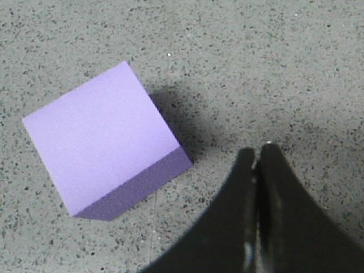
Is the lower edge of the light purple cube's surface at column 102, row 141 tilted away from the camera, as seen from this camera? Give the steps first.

Normal (right, down, forward): [-0.13, -0.21, -0.97]
Result: No

